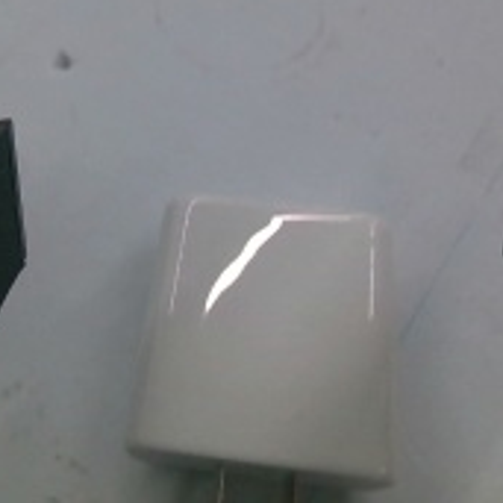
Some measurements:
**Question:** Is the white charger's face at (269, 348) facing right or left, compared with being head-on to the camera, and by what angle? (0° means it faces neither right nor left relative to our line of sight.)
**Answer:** 6° right.

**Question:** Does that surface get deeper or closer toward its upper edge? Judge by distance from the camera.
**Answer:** Deeper.

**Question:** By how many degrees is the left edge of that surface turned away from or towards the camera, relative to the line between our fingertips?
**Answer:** 1° towards.

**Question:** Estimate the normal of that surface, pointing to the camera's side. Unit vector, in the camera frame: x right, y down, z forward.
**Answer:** (0.07, -0.34, -0.94)

